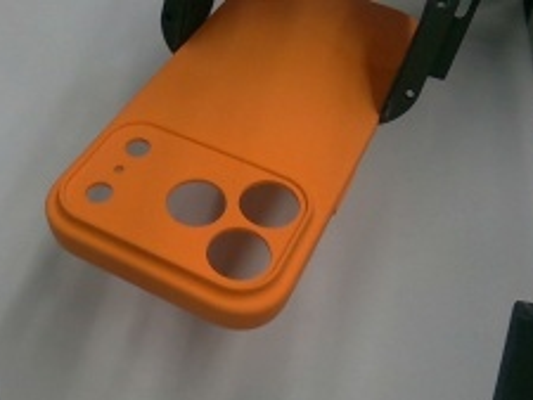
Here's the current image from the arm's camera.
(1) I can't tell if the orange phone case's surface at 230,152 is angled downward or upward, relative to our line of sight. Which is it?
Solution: up
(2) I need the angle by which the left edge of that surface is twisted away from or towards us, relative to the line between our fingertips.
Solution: 2 degrees towards
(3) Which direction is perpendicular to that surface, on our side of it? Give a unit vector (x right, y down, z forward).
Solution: (0.14, -0.66, -0.74)
